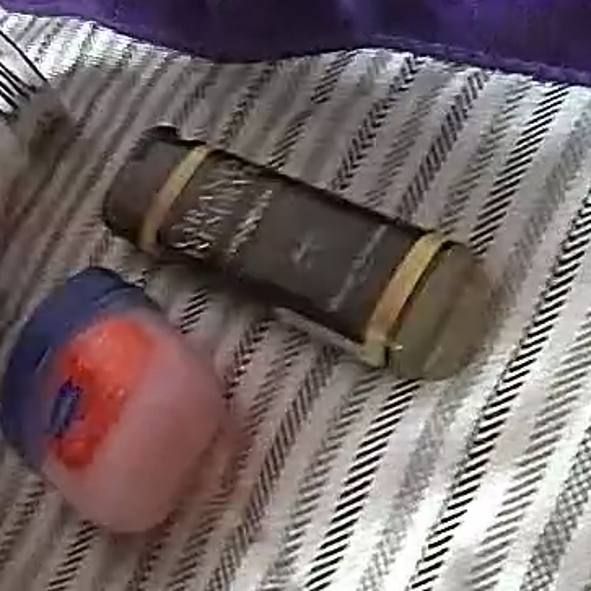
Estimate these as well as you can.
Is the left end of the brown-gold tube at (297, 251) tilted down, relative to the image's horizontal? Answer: No
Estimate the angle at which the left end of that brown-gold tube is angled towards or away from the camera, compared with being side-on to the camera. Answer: Away by 41°
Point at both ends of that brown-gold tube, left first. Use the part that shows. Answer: (119, 161) and (480, 336)
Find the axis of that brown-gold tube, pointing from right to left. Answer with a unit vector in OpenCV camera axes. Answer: (-0.71, -0.34, 0.61)
